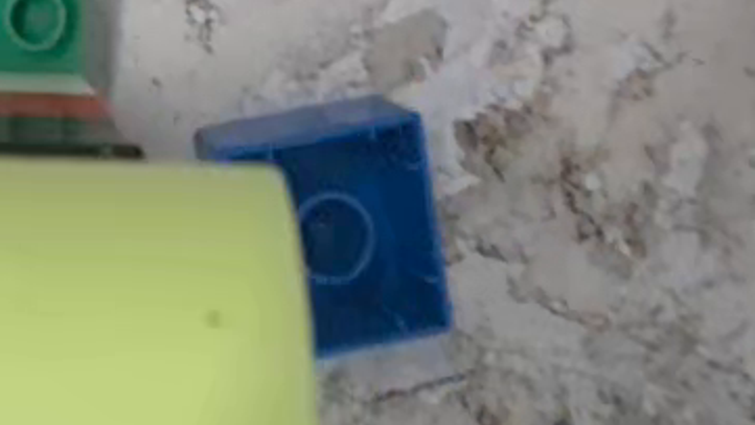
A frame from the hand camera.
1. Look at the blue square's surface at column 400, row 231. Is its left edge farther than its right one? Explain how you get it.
Normal (right, down, forward): x=0.21, y=0.23, z=-0.95
Result: Nope.
